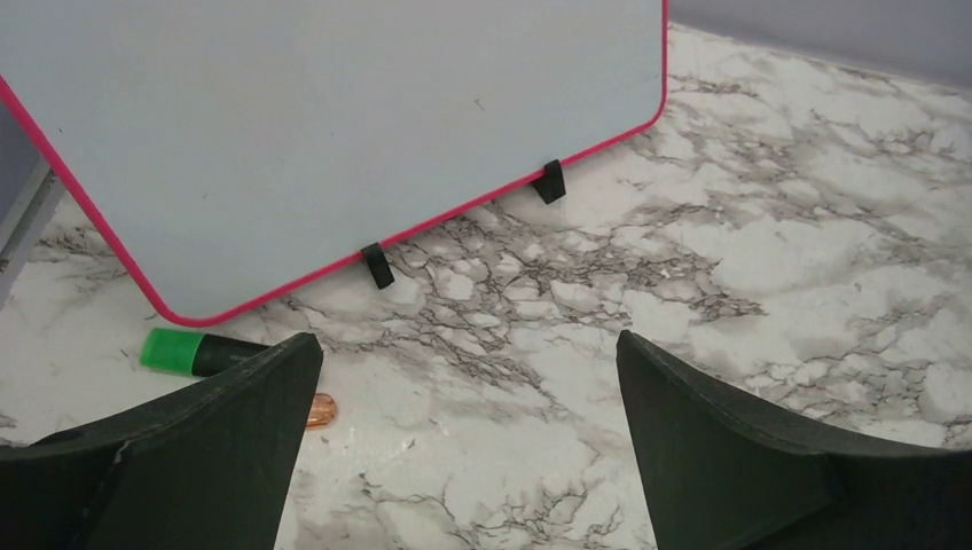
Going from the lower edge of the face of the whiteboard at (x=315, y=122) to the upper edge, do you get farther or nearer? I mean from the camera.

Nearer

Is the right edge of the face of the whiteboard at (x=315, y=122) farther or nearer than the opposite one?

Farther

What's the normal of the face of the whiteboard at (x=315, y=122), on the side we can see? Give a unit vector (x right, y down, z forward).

[0.51, 0.39, -0.77]

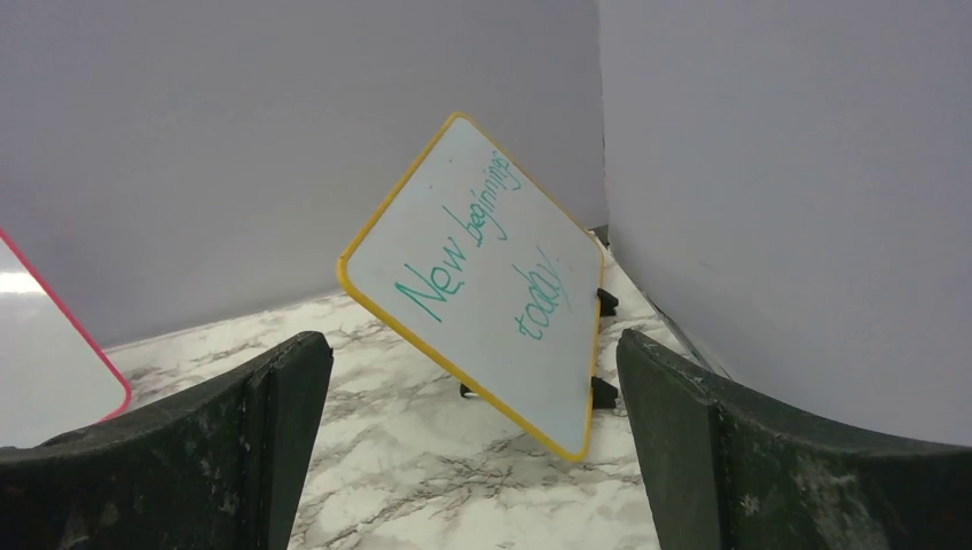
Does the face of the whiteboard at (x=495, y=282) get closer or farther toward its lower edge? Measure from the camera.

Closer

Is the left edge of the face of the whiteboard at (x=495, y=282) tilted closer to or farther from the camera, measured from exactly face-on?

Closer to the camera

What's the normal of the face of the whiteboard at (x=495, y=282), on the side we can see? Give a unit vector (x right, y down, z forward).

[0.65, -0.49, -0.58]

